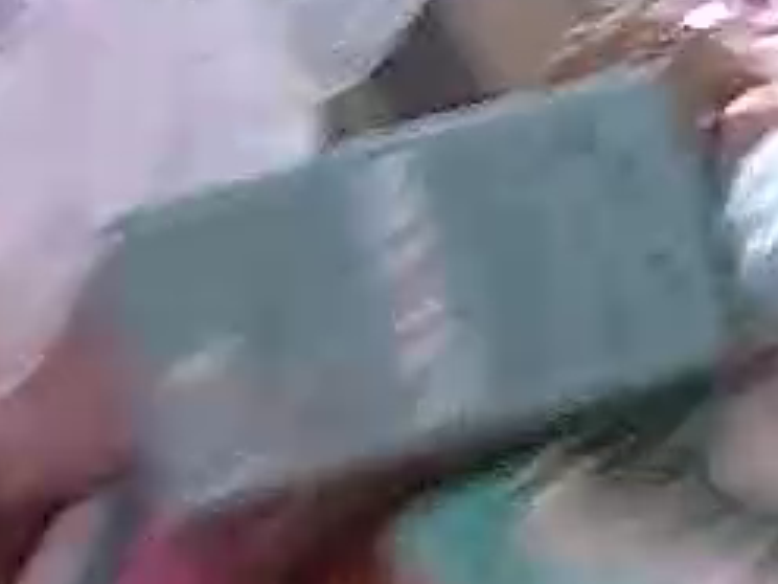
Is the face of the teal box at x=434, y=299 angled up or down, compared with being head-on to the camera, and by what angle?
21 degrees up
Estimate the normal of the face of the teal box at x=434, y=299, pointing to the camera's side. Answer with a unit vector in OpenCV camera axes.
[-0.08, -0.36, -0.93]
